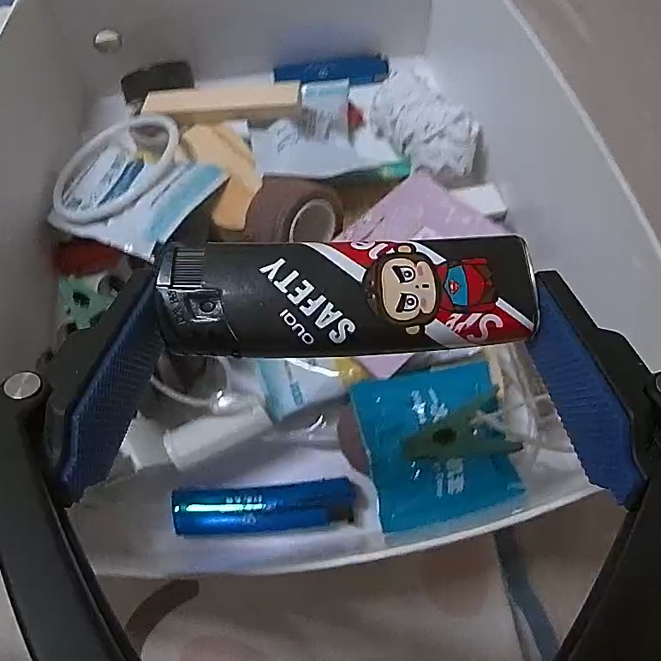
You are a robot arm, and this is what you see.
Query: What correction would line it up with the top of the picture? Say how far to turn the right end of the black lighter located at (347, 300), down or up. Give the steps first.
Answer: Ends: right (536, 282); left (157, 305)
Result: Turn it down by 3°.
